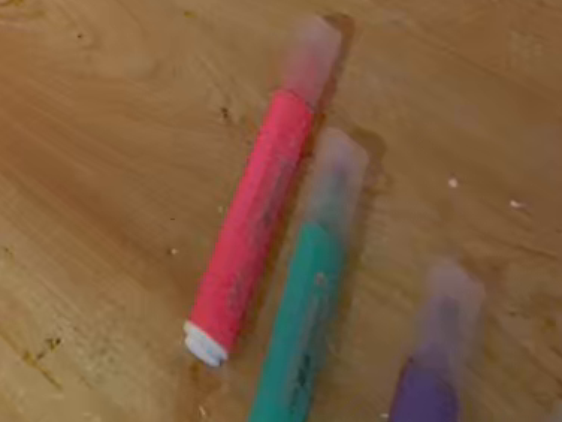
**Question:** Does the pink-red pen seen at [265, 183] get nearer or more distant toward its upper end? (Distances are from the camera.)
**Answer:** More distant.

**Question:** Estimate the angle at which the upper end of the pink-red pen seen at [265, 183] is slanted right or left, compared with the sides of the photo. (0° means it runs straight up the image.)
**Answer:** Right by 20°.

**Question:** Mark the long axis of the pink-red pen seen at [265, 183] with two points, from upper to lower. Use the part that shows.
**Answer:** [325, 19] and [201, 359]

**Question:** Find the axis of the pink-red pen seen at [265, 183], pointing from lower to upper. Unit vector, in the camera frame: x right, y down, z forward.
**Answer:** (0.42, -0.84, 0.35)

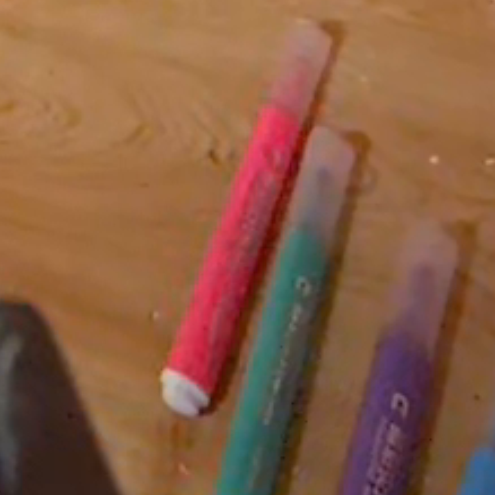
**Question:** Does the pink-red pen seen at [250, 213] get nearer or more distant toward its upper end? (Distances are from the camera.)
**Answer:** More distant.

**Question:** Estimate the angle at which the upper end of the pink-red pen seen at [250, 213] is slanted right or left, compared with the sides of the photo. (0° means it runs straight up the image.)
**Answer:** Right by 19°.

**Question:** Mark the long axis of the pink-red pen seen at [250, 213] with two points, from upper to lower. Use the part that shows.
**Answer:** [316, 24] and [180, 415]

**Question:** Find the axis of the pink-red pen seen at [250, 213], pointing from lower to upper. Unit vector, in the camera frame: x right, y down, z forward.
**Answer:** (0.36, -0.82, 0.45)

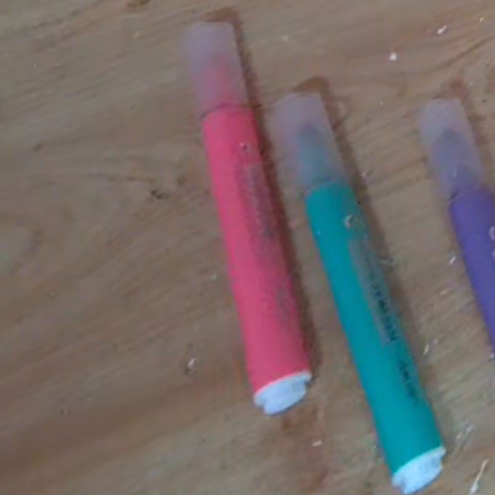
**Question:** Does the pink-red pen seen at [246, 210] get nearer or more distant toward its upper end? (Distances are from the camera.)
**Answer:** More distant.

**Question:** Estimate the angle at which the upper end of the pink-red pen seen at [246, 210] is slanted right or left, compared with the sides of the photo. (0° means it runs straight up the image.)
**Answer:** Left by 12°.

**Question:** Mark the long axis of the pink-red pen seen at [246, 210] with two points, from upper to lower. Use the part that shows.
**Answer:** [206, 20] and [288, 408]

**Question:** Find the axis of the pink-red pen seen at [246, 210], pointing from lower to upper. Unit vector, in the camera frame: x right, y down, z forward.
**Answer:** (-0.26, -0.88, 0.39)

